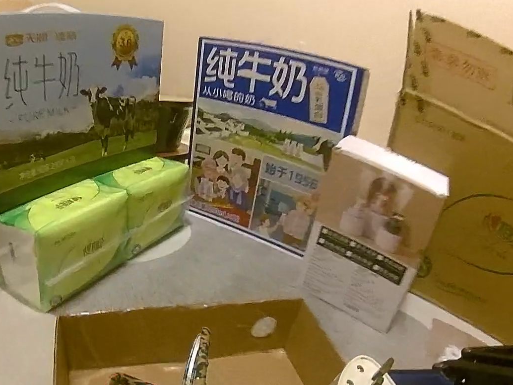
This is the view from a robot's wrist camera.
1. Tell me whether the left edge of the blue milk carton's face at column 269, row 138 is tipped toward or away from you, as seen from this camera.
Away
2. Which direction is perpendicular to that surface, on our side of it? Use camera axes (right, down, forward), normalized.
[-0.39, 0.25, -0.89]
